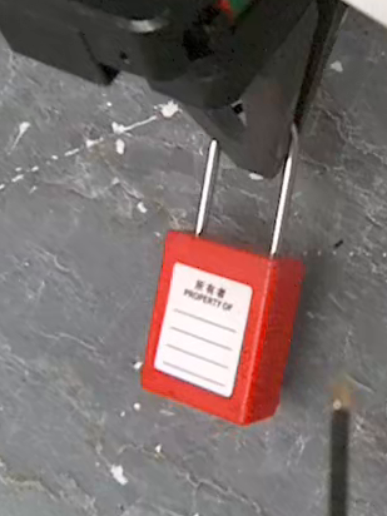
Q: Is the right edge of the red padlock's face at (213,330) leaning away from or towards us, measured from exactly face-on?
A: Towards
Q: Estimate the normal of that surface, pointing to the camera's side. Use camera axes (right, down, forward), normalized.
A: (-0.26, -0.08, -0.96)
